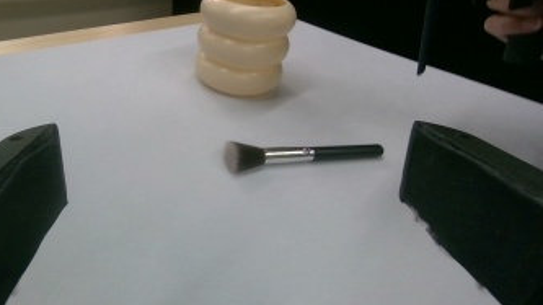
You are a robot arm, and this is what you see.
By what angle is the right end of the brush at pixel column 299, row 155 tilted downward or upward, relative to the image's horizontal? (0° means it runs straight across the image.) up by 3 deg
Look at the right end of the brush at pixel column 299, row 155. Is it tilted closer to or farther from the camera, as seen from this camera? farther
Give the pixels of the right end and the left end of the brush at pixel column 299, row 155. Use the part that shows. column 382, row 150 and column 224, row 159
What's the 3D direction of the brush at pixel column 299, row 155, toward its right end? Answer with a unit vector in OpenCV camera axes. [0.89, -0.05, 0.46]
